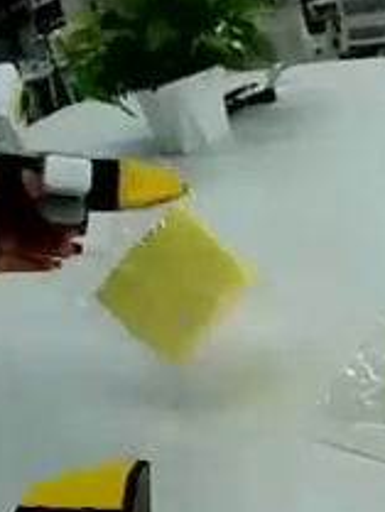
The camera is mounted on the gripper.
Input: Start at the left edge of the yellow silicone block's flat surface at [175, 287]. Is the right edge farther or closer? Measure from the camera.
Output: Closer.
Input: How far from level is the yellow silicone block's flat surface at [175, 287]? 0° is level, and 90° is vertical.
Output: 58 degrees.
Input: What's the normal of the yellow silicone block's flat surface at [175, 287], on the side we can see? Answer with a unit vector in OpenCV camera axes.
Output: (-0.12, -0.04, -0.99)
